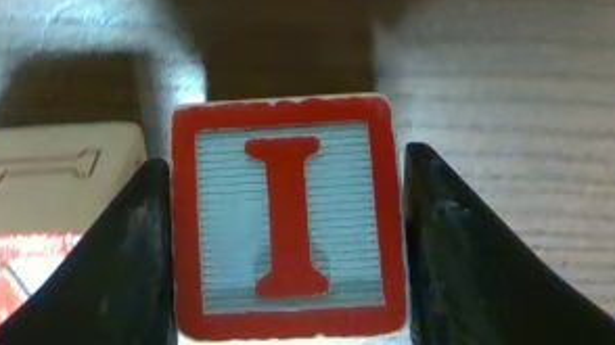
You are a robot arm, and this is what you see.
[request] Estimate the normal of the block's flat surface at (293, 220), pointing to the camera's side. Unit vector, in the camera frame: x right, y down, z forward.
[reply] x=0.04, y=0.00, z=-1.00
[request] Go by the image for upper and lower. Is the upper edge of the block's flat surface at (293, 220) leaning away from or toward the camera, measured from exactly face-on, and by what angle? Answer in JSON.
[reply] {"direction": "toward", "degrees": 4}
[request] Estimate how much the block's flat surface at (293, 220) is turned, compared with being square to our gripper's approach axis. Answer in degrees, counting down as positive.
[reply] -41
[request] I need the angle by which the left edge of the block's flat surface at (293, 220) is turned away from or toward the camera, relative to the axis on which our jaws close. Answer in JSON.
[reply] {"direction": "none", "degrees": 0}
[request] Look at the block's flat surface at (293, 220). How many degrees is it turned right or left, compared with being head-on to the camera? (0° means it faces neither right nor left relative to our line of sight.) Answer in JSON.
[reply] {"direction": "right", "degrees": 1}
